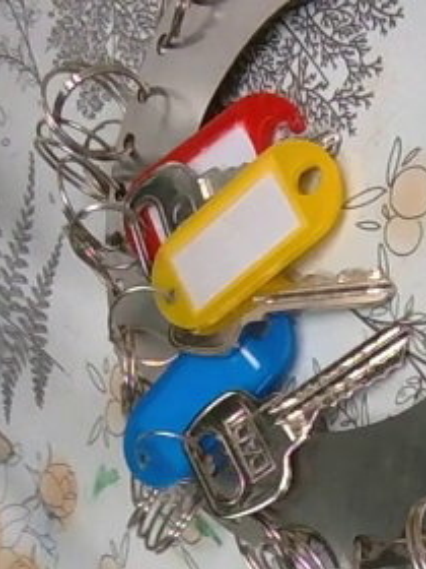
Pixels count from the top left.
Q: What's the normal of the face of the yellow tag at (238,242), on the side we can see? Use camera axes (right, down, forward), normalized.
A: (-0.59, -0.18, -0.79)
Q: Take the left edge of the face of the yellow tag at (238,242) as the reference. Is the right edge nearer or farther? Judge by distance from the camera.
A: Nearer
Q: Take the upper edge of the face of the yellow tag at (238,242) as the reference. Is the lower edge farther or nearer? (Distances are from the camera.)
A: Nearer
